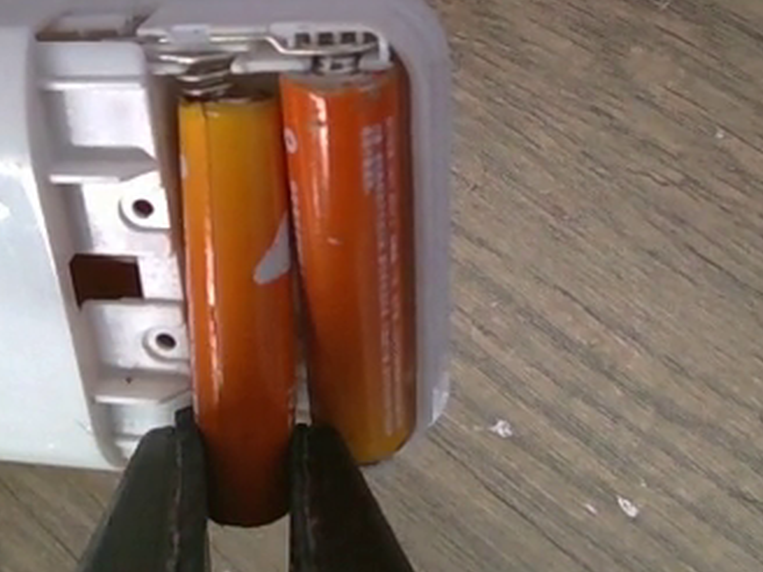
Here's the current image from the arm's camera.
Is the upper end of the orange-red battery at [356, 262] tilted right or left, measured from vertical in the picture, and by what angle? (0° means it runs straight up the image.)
3 degrees left
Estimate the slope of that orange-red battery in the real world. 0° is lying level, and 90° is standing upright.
6 degrees
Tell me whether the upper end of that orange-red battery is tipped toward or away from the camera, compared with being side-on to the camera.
toward
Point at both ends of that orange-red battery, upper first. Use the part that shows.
[346, 72] and [365, 461]
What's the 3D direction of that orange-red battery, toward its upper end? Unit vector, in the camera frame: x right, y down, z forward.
[-0.03, -0.87, -0.49]
